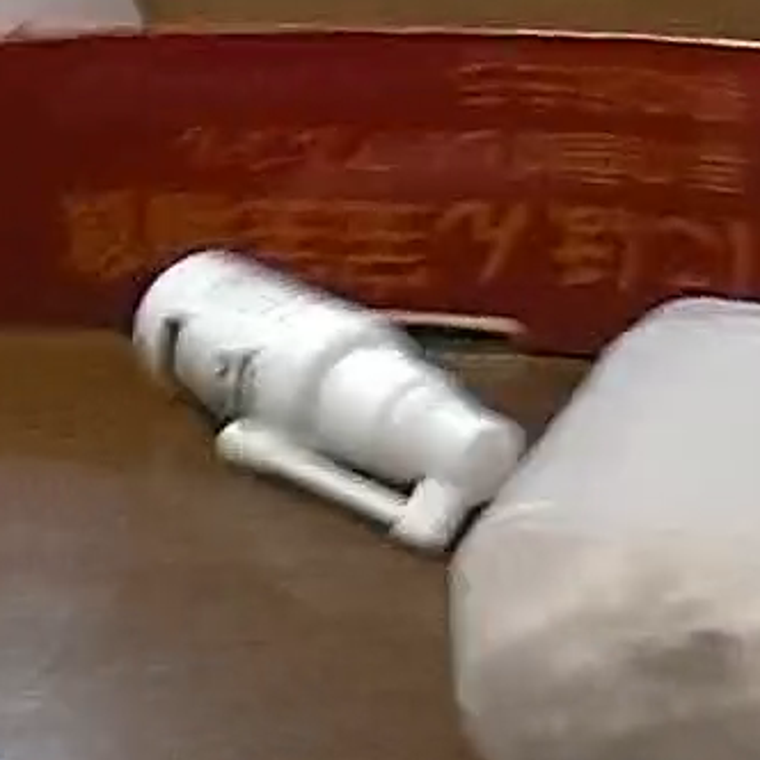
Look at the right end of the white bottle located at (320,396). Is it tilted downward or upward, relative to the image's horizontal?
Down.
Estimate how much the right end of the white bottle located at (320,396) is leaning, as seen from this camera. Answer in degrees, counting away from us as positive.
-43
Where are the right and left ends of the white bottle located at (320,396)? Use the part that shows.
(487,510) and (153,281)
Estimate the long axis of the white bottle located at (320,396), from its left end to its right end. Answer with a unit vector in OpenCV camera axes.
x=0.63, y=0.41, z=-0.66
